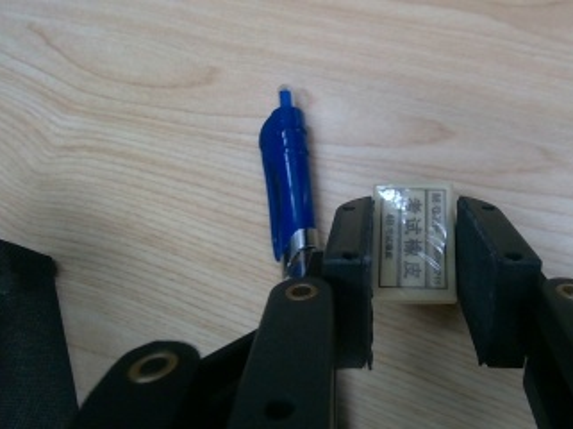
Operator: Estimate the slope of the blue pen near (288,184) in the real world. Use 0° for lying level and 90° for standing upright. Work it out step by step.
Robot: Ends: lower (298,276); upper (278,88)
Axis, upper to lower (right, down, forward): x=0.09, y=0.94, z=-0.32
Up: x=-0.32, y=-0.32, z=-0.89
Result: 3°
